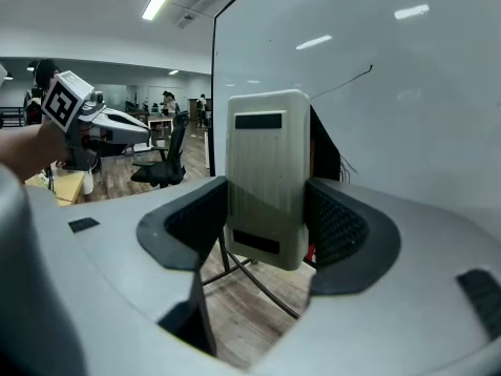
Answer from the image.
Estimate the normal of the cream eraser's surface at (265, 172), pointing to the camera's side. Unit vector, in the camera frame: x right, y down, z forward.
[-0.48, 0.26, -0.84]
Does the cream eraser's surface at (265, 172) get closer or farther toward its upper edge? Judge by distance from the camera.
Closer.
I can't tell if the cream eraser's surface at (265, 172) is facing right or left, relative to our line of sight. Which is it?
Left.
